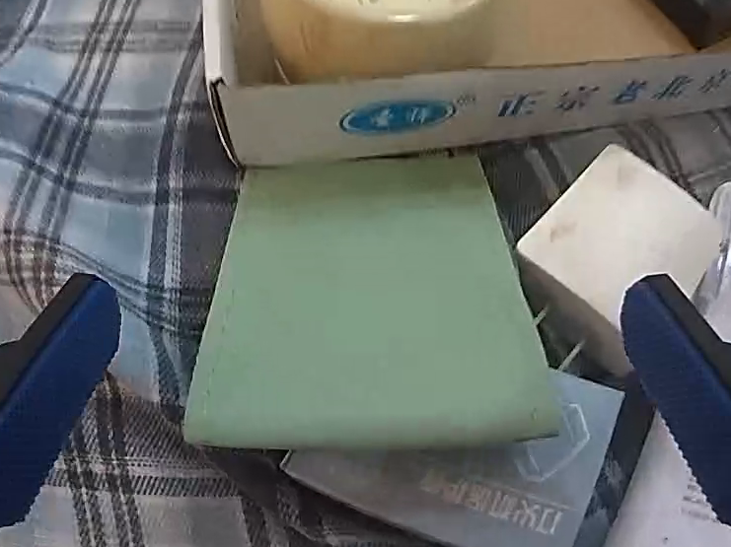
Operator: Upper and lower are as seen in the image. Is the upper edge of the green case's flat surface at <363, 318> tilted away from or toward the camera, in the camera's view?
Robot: Away
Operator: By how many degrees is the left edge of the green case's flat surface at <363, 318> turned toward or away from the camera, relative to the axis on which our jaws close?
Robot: Away by 4 deg
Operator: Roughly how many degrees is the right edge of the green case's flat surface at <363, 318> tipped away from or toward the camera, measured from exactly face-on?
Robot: Toward by 5 deg
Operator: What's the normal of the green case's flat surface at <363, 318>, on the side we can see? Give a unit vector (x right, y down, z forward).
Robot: (-0.07, -0.72, -0.69)
